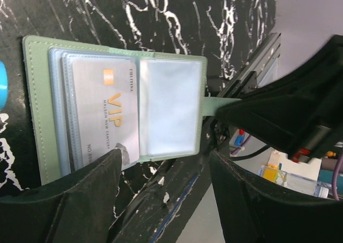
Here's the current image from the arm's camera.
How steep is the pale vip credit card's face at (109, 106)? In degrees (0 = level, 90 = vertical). 2°
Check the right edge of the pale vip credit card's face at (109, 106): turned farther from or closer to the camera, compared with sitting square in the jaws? Farther
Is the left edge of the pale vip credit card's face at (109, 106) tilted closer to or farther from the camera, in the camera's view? Closer
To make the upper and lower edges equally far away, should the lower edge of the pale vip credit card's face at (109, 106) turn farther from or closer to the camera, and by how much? Turn it closer to the camera by 8°
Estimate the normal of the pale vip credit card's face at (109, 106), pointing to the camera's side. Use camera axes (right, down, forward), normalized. [0.76, 0.17, -0.62]
